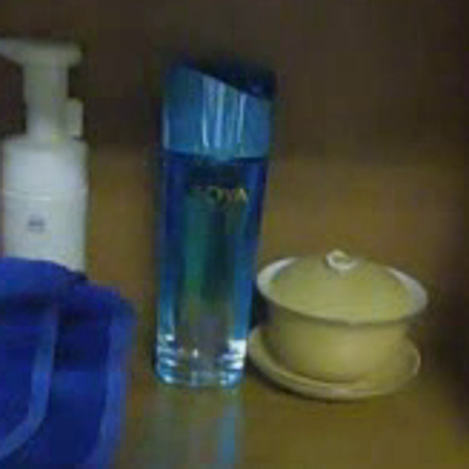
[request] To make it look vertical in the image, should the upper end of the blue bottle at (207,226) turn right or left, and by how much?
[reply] turn it 4° left
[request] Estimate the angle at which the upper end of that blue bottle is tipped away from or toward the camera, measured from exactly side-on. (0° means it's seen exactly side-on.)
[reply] 26° toward the camera
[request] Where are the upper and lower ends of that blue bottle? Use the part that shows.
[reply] (219,63) and (194,390)
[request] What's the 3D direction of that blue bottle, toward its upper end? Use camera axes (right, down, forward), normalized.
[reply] (0.07, -0.90, -0.43)
